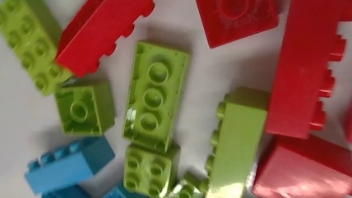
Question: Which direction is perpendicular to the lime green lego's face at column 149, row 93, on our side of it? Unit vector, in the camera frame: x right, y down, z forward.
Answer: x=-0.27, y=0.28, z=-0.92

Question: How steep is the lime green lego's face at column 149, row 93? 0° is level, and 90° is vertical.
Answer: 2 degrees

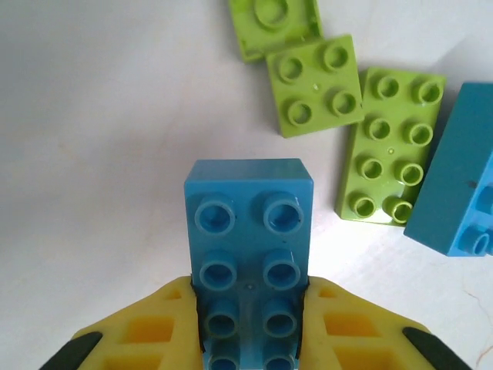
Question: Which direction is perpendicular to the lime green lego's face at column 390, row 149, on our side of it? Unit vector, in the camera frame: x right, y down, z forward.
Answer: x=-0.06, y=0.19, z=-0.98

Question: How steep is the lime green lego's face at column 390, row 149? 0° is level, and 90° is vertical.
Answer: 2 degrees

